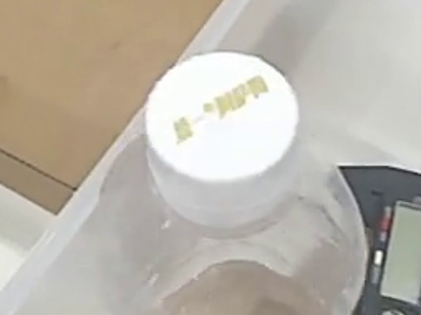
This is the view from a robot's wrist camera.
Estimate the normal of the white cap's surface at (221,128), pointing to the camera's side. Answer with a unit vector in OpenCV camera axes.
x=-0.04, y=-0.44, z=-0.90

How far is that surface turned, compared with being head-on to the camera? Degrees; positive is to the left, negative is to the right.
2

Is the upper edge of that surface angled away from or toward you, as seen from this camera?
away from me

